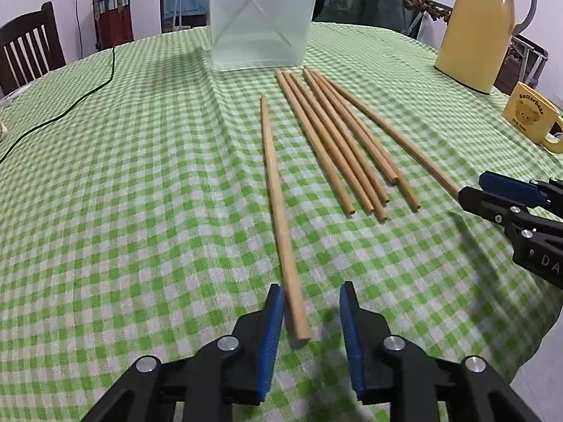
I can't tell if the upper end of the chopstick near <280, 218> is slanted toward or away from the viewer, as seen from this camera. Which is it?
Away from the viewer

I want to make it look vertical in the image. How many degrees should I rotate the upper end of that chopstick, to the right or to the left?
Turn it 10 deg to the right

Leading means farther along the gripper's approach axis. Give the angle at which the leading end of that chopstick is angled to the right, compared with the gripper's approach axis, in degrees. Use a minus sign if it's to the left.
-14

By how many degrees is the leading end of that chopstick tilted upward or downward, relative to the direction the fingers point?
36 deg upward

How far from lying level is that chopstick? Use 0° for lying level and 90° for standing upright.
1 deg

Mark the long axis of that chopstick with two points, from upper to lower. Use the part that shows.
<261, 95> and <302, 340>

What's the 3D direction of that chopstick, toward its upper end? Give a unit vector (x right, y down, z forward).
[-0.13, -0.74, 0.66]

